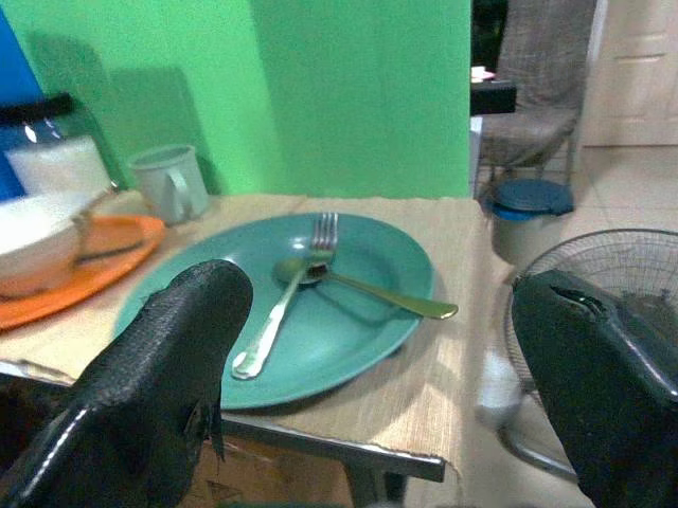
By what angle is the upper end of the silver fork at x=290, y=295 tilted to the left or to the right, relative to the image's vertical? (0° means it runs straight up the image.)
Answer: 32° to the right
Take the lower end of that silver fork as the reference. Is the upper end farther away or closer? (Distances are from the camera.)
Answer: farther away
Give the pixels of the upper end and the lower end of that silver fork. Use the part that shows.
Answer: x=340, y=216 and x=237, y=378
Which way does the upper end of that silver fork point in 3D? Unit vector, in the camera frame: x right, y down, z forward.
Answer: (0.32, -0.57, 0.75)
